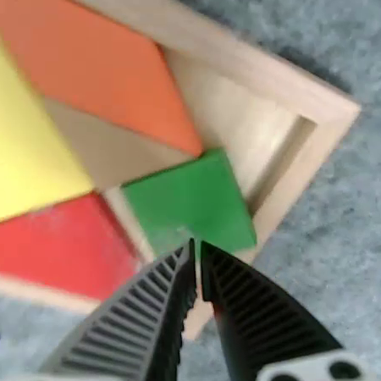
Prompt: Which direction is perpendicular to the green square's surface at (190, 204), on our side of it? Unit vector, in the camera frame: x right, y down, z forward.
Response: x=-0.03, y=0.59, z=-0.81

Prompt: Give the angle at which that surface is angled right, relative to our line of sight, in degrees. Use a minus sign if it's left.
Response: -2

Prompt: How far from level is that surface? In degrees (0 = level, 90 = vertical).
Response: 4°.

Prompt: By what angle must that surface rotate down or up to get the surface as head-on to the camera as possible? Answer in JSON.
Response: {"turn": "up", "degrees": 38}

